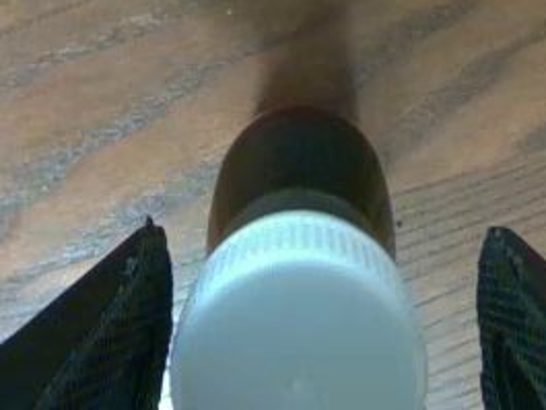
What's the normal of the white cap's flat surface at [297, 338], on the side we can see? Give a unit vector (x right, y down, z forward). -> (0.02, 0.12, -0.99)
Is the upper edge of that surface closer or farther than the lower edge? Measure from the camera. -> Closer.
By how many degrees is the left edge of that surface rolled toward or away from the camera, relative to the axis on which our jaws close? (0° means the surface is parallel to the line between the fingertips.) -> 6 degrees toward.
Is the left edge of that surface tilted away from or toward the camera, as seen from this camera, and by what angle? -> 4 degrees toward.
